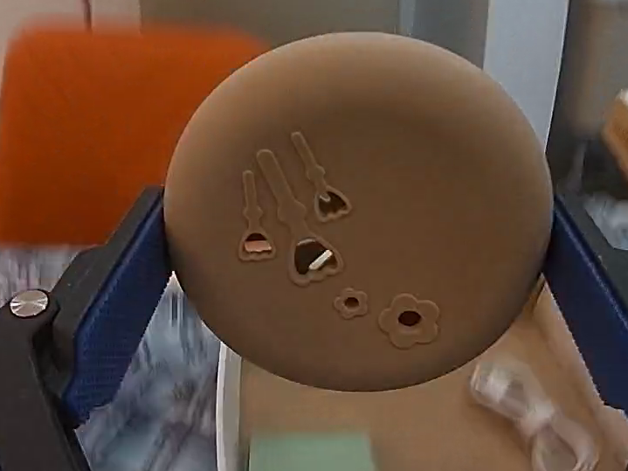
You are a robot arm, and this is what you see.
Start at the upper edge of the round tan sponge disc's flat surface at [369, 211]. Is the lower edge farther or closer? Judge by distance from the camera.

farther

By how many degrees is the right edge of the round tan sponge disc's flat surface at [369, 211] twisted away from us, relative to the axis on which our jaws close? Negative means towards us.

-3

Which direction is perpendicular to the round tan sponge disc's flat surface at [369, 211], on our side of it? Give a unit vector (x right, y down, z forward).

[-0.11, 0.34, -0.94]

